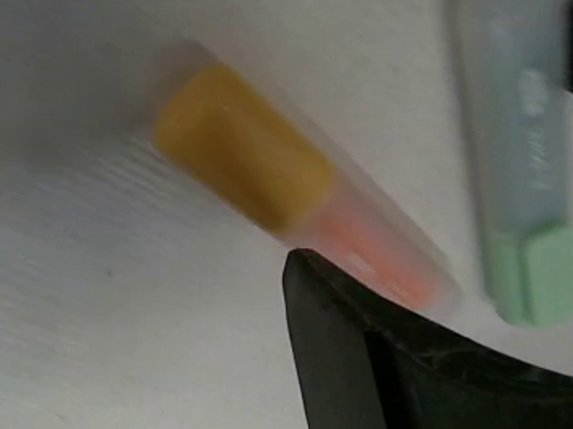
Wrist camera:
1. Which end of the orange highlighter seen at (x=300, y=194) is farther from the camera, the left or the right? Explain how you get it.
Ends: left (x=169, y=96); right (x=442, y=301)
Axis, right to left (right, down, forward): [-0.58, -0.42, -0.70]
Result: right
